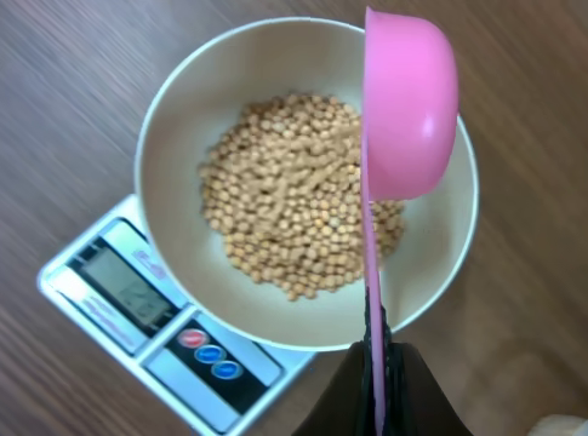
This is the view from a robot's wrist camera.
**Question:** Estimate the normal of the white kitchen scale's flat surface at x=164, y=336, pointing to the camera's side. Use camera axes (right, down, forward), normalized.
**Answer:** x=-0.03, y=-0.05, z=-1.00

